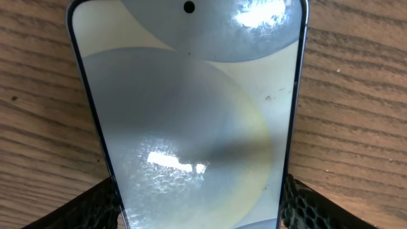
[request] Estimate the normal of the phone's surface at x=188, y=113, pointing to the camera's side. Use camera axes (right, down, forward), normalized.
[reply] [0.04, 0.37, -0.93]
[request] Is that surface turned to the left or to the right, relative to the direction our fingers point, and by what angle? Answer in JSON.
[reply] {"direction": "right", "degrees": 3}
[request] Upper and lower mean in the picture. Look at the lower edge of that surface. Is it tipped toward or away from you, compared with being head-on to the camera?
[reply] away
